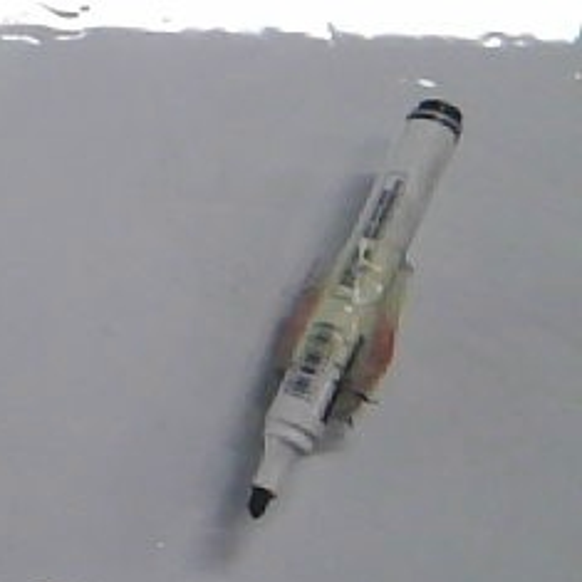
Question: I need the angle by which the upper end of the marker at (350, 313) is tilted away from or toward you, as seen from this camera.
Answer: 29° away from me

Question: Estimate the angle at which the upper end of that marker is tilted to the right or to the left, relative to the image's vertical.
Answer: 24° to the right

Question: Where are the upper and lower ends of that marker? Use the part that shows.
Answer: (444, 101) and (259, 519)

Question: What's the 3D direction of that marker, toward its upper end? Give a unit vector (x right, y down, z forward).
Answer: (0.36, -0.81, 0.47)

